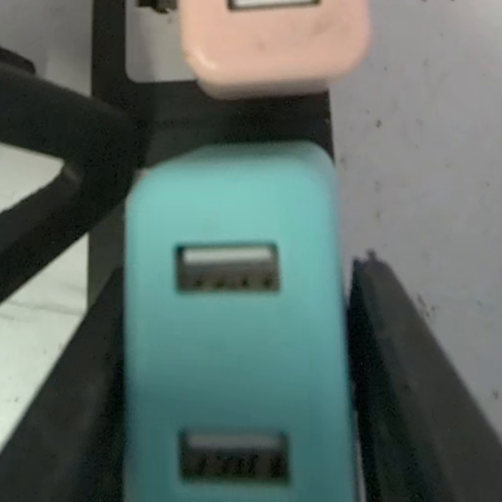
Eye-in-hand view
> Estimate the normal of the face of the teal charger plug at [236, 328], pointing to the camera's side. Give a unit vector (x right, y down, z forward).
x=-0.12, y=0.21, z=-0.97
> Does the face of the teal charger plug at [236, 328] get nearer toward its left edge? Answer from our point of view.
no
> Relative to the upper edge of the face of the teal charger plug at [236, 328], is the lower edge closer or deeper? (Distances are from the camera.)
deeper
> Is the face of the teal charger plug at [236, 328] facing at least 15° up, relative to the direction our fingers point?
yes
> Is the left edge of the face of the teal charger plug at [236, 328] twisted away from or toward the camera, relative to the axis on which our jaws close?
away
